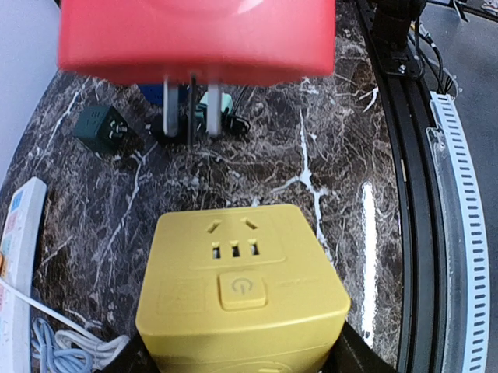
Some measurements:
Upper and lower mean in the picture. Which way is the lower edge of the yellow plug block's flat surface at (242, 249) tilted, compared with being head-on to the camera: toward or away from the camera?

toward the camera

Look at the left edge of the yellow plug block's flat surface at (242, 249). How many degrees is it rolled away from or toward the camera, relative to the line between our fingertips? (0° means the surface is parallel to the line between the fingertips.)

0 degrees

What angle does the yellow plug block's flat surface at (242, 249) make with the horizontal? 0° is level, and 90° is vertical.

39 degrees

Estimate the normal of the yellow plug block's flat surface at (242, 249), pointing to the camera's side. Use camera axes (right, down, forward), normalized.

x=-0.02, y=-0.88, z=-0.47

